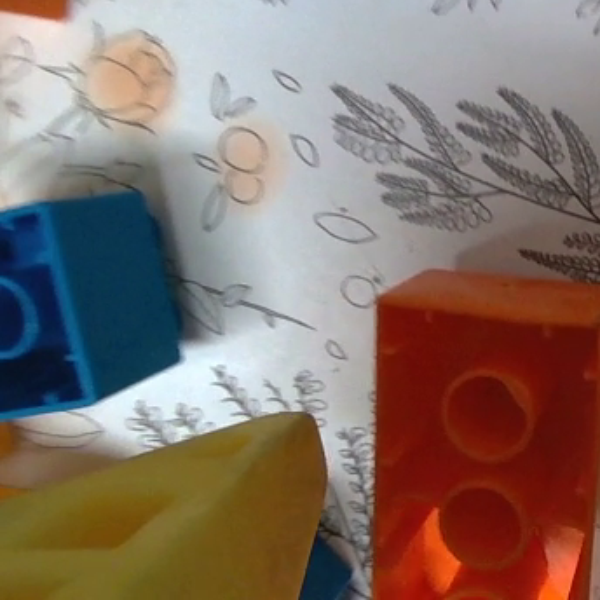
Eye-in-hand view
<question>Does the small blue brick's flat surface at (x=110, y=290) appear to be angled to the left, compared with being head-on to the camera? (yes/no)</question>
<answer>No</answer>
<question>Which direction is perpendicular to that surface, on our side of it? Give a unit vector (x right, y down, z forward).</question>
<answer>(0.83, -0.14, -0.55)</answer>
